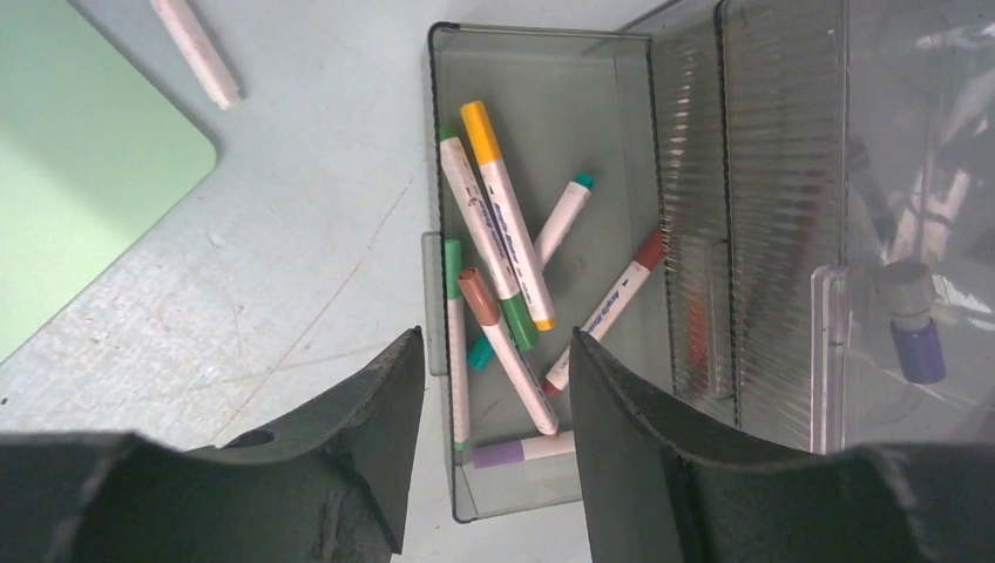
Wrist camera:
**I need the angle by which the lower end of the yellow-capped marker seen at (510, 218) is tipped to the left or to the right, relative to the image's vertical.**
To the right by 19°

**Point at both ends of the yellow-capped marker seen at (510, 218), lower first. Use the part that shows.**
(548, 330) and (470, 102)

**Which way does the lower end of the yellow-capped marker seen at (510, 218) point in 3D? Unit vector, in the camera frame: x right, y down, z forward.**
x=0.33, y=0.93, z=0.17

